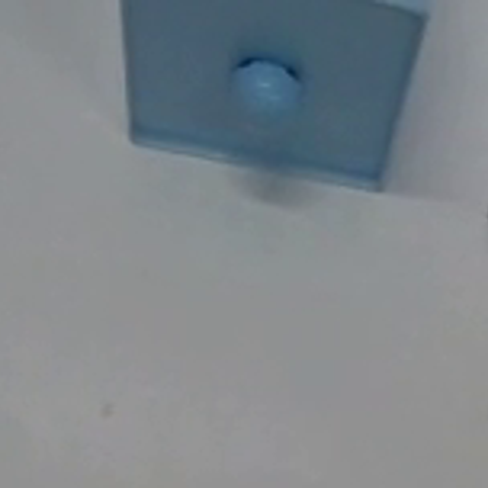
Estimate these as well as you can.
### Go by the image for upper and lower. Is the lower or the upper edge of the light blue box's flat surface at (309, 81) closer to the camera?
upper

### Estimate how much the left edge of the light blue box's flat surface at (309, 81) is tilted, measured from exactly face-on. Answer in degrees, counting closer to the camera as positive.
-6

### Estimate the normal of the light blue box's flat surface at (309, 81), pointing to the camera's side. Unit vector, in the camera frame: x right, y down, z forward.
(-0.08, 0.85, -0.52)

